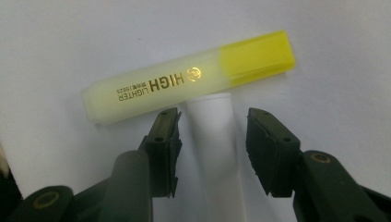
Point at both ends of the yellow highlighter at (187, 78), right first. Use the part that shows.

(291, 47) and (85, 110)

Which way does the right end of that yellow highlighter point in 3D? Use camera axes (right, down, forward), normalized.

(0.95, -0.30, 0.05)

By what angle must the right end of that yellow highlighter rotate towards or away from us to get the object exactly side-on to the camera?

Turn it 4 deg towards us

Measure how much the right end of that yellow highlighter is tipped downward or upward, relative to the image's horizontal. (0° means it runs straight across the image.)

17 deg up

